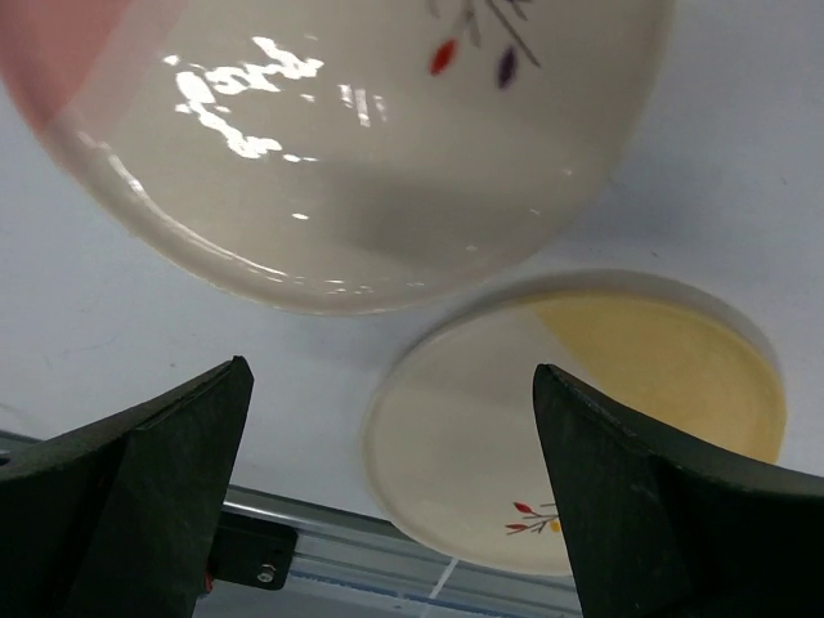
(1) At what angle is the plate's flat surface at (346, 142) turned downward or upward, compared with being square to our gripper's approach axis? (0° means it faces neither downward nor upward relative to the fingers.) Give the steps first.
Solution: Normal (right, down, forward): x=-0.06, y=0.56, z=-0.83
Fingers: x=0.01, y=-0.77, z=0.64
Result: Up by 16°.
